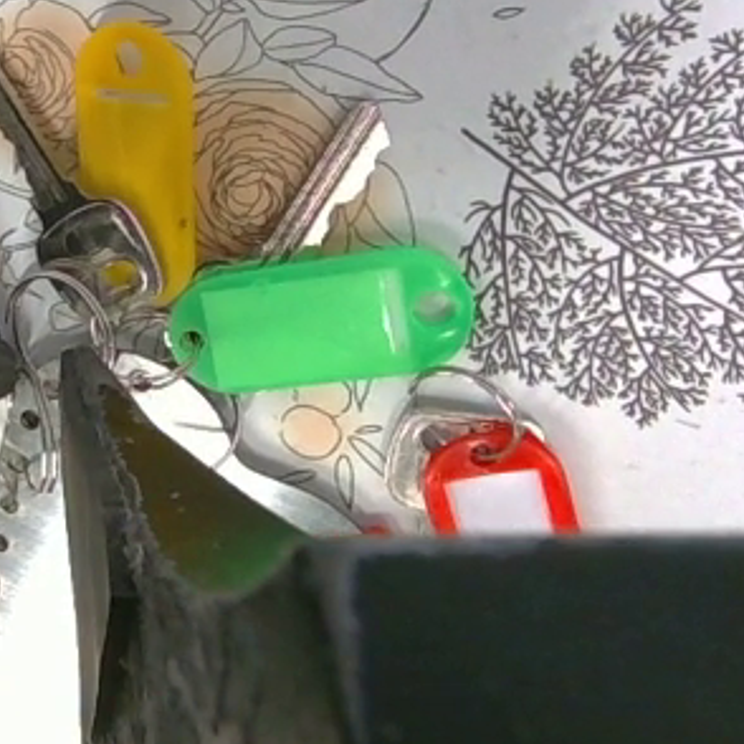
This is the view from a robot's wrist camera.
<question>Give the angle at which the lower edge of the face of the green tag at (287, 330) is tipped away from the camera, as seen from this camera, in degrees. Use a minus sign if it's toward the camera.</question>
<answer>19</answer>
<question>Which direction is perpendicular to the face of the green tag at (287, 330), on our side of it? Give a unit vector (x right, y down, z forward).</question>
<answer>(0.00, 0.37, -0.93)</answer>
